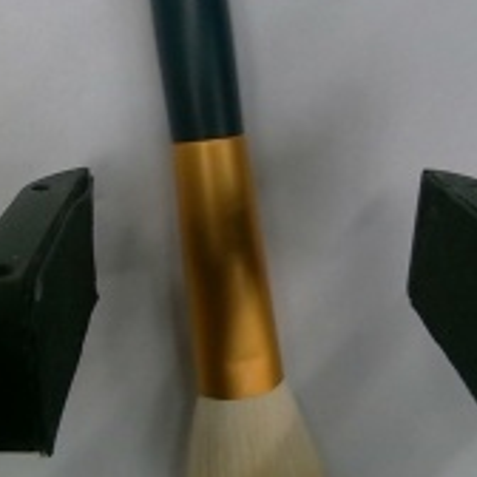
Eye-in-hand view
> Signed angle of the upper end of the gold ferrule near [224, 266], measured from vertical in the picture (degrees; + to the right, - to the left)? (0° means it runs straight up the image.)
-7
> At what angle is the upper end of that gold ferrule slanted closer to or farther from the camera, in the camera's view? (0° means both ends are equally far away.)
Closer to the camera by 18 degrees
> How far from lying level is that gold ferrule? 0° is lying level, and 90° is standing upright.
1 degree
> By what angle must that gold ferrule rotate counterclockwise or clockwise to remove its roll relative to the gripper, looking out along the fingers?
Turn it clockwise by 7 degrees
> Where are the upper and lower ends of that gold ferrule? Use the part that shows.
[208, 141] and [240, 396]
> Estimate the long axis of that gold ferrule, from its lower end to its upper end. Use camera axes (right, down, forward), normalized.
(-0.11, -0.96, -0.25)
